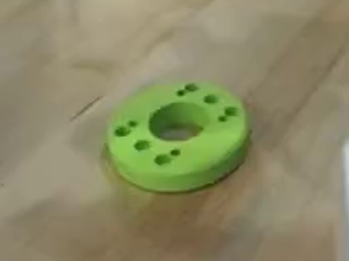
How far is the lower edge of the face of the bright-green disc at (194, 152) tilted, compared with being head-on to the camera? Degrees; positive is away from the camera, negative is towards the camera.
-45
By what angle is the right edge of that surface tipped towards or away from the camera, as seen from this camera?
towards by 8 degrees
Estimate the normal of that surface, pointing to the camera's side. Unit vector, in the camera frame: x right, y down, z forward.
x=-0.11, y=-0.73, z=-0.67
